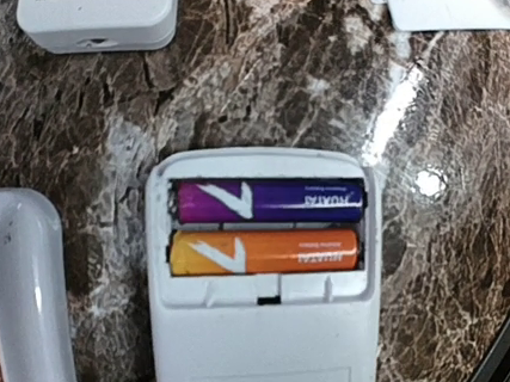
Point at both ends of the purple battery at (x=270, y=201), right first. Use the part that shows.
(x=363, y=199) and (x=177, y=204)
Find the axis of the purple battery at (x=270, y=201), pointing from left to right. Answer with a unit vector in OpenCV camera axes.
(0.99, -0.02, 0.13)
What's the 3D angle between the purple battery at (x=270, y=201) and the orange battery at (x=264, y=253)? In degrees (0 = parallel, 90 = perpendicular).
1 deg
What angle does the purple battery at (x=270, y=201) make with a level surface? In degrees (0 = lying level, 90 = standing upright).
0 deg
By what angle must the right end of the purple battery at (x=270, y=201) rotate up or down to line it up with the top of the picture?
turn it 1 deg down
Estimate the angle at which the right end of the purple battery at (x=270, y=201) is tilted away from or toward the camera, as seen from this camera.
10 deg away
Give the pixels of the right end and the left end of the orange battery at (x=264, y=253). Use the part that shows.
(x=358, y=248) and (x=170, y=256)
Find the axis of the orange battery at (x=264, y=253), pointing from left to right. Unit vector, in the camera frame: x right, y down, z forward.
(0.99, -0.02, 0.14)
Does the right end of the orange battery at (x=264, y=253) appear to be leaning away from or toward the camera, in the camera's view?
away
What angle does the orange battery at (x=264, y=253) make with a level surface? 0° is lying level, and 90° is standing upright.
0 deg
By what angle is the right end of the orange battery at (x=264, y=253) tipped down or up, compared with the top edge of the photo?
2 deg up
